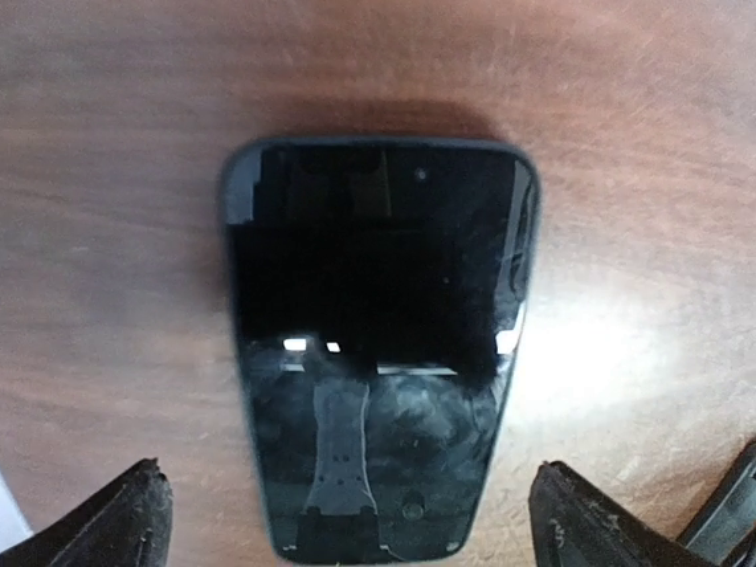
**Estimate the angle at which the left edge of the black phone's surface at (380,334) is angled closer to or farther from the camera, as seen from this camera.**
7° closer to the camera

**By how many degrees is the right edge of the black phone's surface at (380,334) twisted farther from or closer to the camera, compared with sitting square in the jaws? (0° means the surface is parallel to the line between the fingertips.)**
3° farther from the camera

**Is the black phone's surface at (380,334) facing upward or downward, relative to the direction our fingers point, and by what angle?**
5° upward

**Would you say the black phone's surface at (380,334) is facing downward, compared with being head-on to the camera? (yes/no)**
yes

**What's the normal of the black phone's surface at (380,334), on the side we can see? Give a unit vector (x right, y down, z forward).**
x=0.10, y=0.38, z=-0.92

